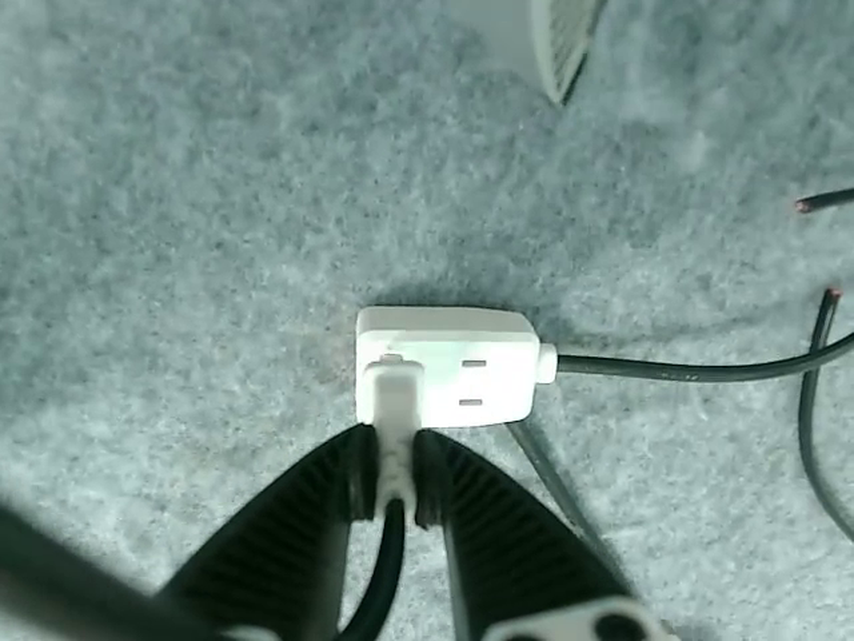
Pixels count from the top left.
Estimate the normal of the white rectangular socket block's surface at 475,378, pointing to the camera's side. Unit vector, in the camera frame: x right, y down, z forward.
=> x=0.16, y=0.38, z=-0.91
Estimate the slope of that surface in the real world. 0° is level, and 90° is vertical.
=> 3°
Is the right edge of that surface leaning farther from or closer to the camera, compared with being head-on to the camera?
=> farther from the camera
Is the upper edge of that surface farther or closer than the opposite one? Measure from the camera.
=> closer
